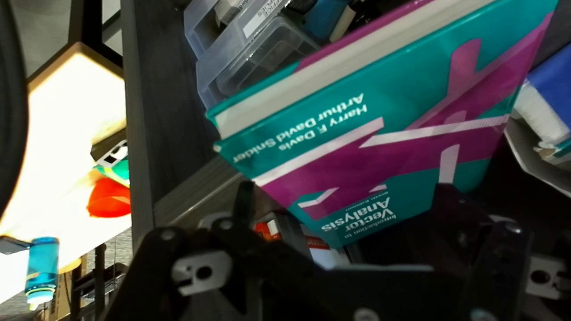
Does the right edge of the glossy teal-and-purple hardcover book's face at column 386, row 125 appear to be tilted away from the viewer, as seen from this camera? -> Yes.
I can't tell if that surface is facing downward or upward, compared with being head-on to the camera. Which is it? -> Downward.
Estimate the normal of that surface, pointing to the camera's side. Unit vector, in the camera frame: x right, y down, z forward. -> x=0.30, y=0.80, z=-0.52
